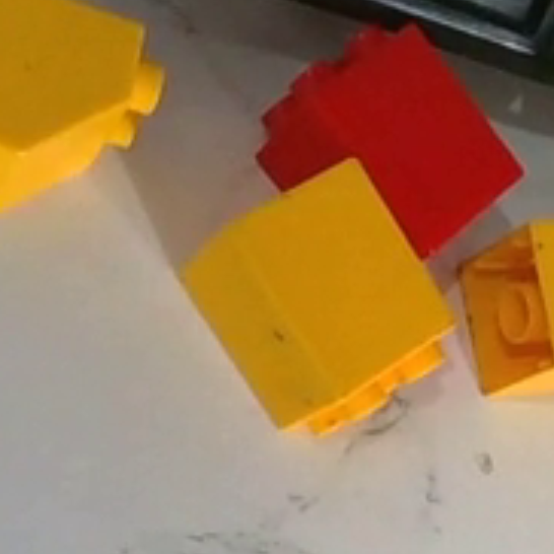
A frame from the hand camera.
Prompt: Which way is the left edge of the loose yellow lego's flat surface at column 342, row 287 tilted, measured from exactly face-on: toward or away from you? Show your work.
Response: Normal (right, down, forward): [0.34, -0.29, -0.89]
Result: toward me

